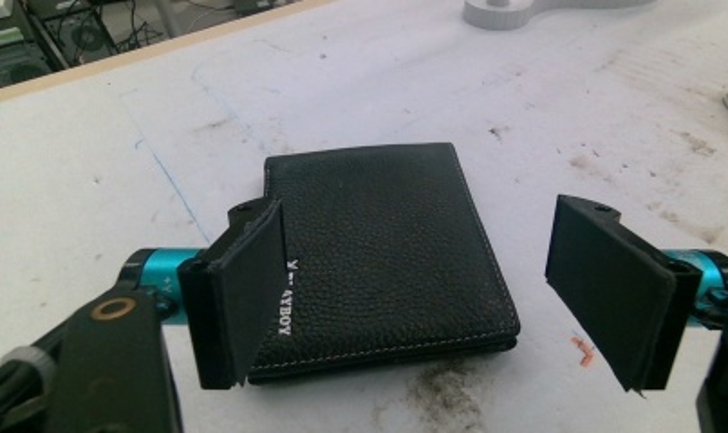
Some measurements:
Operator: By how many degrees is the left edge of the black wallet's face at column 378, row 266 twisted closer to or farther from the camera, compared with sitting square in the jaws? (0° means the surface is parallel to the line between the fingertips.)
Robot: farther by 2°
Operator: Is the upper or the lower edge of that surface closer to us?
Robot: lower
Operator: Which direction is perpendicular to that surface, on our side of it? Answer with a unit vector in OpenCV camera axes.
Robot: [-0.07, -0.65, -0.75]
